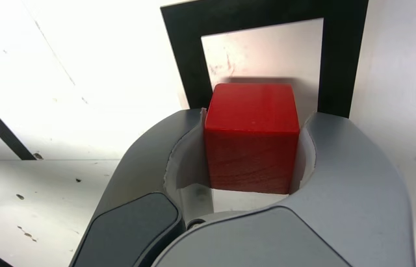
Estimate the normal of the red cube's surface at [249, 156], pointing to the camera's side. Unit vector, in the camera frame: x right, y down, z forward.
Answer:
[-0.17, 0.57, -0.80]
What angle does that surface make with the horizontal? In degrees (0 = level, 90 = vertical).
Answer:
5°
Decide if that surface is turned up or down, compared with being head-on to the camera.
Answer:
down
